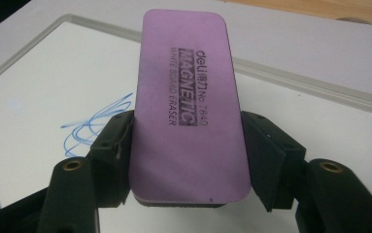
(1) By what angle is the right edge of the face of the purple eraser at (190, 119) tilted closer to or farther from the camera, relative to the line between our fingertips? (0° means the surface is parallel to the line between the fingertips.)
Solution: 0 deg.
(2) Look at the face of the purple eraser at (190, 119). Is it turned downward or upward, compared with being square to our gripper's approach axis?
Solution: Up.
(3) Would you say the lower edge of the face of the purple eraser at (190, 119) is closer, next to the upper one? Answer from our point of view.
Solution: Yes.
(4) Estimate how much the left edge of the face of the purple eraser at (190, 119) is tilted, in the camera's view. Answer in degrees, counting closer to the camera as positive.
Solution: 8
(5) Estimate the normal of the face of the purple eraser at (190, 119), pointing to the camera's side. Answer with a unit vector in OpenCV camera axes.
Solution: (0.10, -0.41, -0.90)
